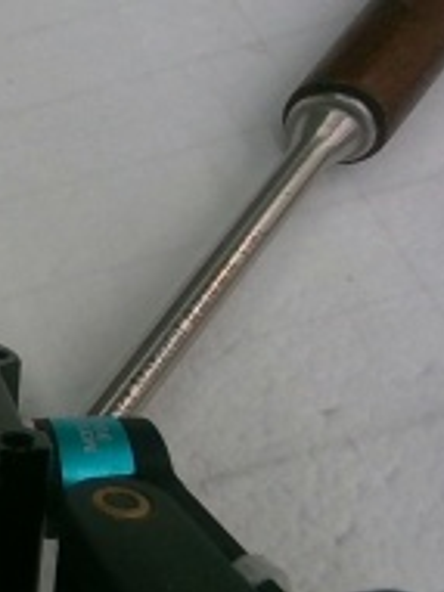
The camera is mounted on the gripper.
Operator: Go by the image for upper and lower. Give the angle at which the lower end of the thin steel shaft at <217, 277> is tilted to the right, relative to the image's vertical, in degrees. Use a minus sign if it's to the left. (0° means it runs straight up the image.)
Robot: -37
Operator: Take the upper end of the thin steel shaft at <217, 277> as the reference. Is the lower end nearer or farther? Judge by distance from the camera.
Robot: nearer
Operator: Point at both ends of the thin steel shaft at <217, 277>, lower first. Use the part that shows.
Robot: <106, 424> and <351, 100>
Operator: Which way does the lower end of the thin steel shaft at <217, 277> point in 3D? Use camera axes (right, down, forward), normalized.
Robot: x=-0.48, y=0.72, z=-0.49
